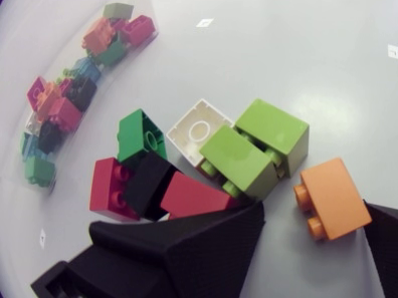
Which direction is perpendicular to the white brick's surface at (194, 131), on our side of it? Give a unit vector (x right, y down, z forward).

[-0.38, -0.47, -0.80]

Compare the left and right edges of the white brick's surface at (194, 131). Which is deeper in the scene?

left

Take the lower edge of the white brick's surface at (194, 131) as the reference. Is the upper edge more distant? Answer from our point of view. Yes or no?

yes

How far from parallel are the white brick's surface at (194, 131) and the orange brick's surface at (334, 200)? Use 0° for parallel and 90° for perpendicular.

1 degree

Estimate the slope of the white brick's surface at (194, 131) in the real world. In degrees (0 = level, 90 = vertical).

2 degrees

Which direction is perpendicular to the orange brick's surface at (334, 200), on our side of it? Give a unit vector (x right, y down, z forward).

[-0.40, -0.45, -0.80]

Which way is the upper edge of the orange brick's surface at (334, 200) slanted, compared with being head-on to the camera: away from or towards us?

away

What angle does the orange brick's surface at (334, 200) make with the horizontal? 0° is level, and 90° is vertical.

1 degree

